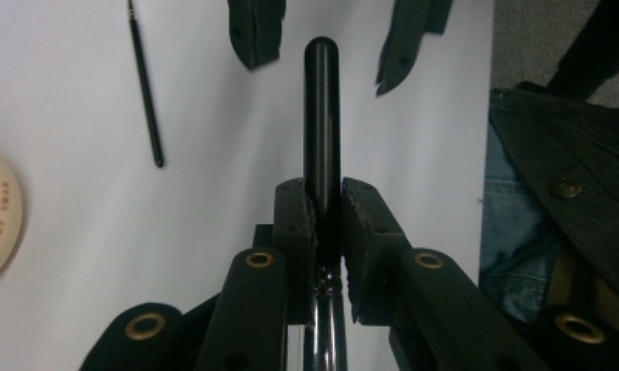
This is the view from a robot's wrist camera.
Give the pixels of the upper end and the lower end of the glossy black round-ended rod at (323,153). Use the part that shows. (318,37) and (327,263)
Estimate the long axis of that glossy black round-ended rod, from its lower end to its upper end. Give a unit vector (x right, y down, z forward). [-0.04, -1.00, 0.08]
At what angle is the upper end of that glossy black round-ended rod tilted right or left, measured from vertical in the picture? Left by 2°
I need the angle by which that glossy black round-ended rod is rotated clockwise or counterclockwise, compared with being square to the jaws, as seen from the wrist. Counterclockwise by 2°
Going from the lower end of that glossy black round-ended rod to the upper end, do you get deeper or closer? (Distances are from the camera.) Deeper
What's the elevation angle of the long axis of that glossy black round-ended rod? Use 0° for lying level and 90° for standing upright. 12°
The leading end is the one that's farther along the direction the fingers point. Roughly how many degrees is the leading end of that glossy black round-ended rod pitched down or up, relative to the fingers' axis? Up by 68°
